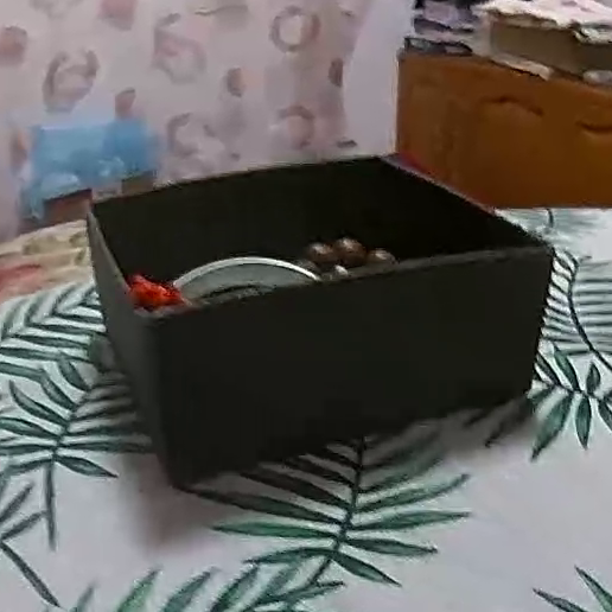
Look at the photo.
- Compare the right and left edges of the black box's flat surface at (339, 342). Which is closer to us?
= left
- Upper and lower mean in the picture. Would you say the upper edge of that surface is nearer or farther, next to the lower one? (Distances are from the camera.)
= nearer
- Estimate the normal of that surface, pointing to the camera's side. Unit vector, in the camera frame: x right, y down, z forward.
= (0.37, 0.40, -0.84)
